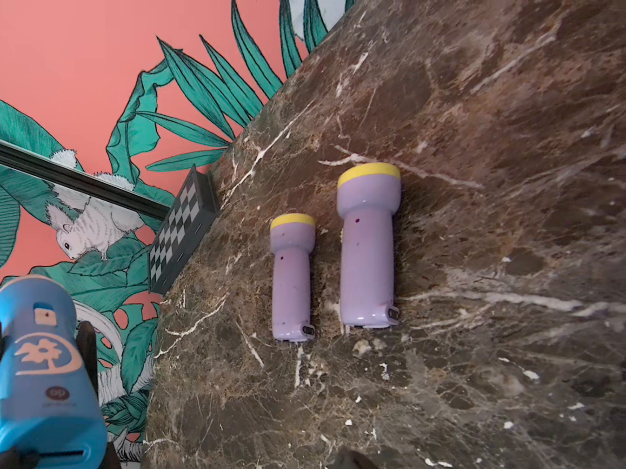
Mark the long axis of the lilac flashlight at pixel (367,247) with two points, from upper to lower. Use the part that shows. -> (368,163) and (366,327)
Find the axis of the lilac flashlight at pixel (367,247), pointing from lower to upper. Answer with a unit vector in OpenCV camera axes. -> [0.00, -0.95, 0.31]
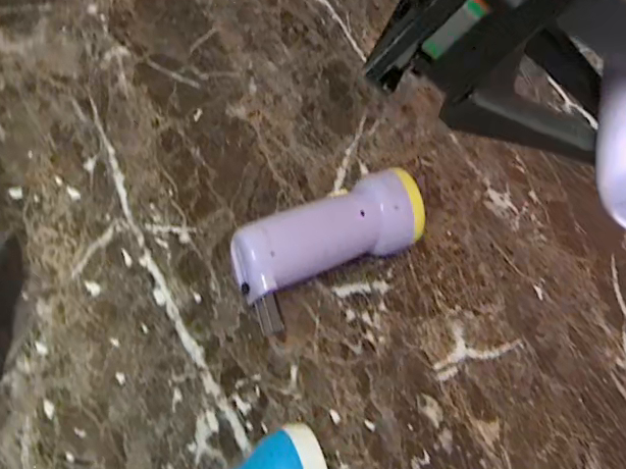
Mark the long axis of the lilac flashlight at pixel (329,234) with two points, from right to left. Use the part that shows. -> (420,195) and (233,275)
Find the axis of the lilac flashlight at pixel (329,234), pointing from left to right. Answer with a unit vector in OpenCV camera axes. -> [0.86, -0.30, 0.41]
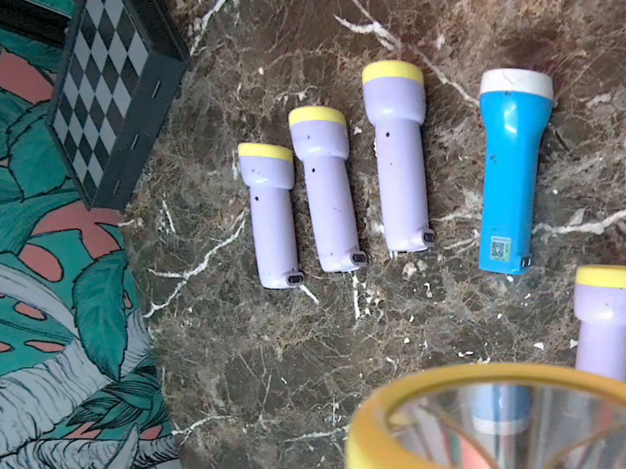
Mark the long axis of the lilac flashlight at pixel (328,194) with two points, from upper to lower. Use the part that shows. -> (312,106) and (342,272)
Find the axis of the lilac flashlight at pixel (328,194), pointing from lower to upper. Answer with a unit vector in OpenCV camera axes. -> [-0.14, -0.99, 0.06]
